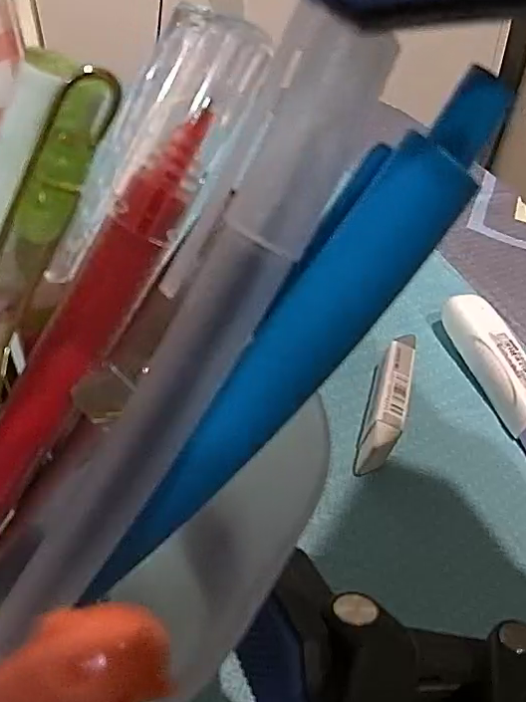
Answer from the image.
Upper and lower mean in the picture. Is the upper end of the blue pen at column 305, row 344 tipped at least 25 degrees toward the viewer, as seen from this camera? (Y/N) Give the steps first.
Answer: Ends: upper column 489, row 73; lower column 79, row 588
Axis, lower to upper (right, down, forward): [0.62, -0.75, -0.24]
Result: N
